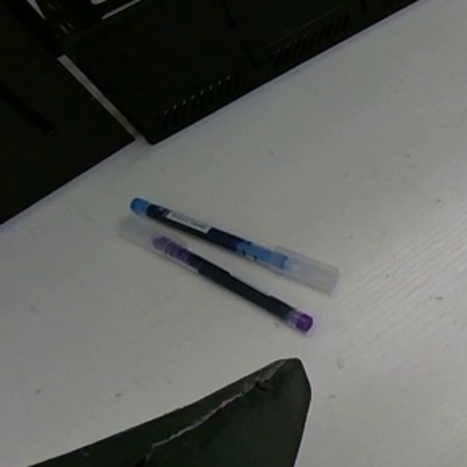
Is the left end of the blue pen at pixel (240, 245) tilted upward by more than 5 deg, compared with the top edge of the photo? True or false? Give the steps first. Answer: Ends: left (131, 204); right (337, 282)
Result: True
